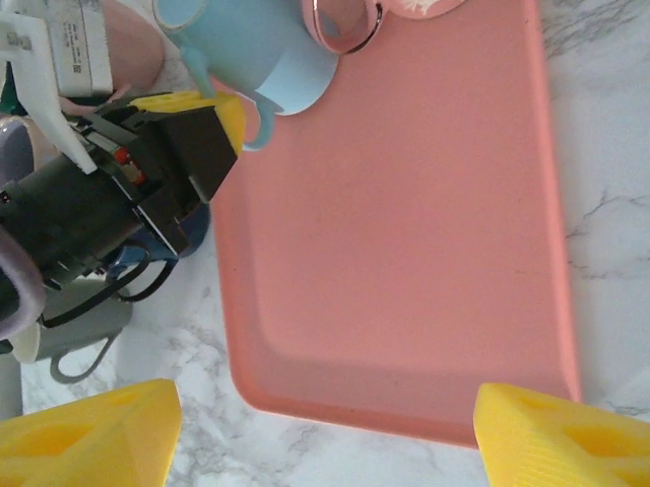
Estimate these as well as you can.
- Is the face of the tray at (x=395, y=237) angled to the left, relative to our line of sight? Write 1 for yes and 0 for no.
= 1
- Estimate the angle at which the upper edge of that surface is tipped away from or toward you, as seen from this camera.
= Toward me by 2 degrees
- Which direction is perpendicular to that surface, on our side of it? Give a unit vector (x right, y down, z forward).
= [-0.55, 0.05, -0.83]
